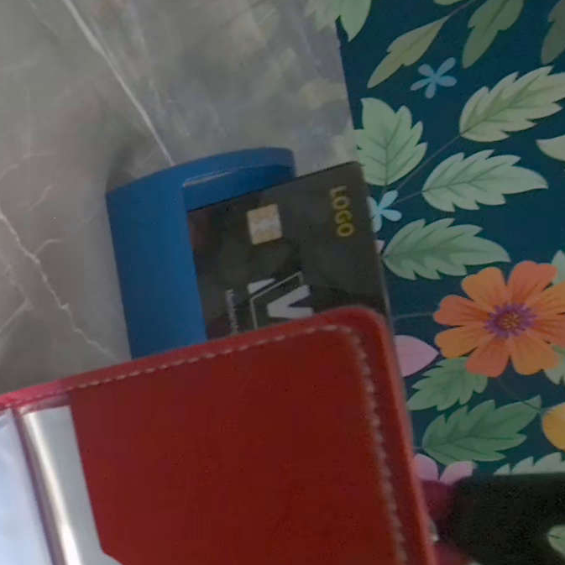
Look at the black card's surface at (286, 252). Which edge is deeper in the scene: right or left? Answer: The right edge.
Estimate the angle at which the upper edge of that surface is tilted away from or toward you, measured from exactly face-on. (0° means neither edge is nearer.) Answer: 13° away from me.
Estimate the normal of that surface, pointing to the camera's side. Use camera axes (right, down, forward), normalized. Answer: (0.22, -0.18, -0.96)
